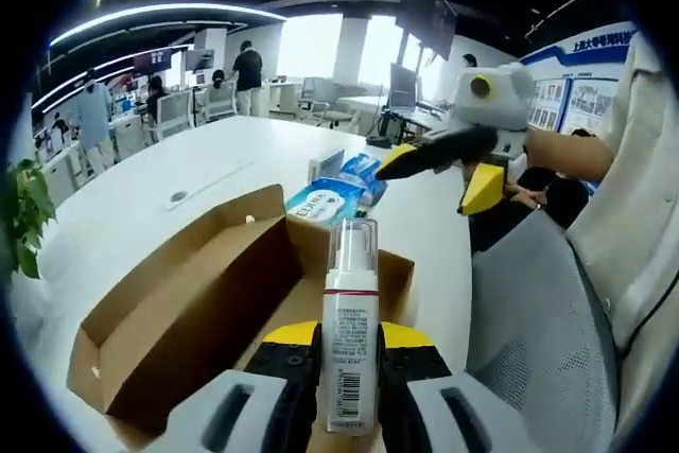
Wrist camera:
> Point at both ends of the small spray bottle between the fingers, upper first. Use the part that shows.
[353, 218] and [349, 434]
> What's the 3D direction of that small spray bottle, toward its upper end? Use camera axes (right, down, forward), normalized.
(0.03, -0.93, 0.37)
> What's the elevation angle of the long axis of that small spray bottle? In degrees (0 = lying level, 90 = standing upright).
29 deg
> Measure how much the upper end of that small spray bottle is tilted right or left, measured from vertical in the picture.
right by 1 deg
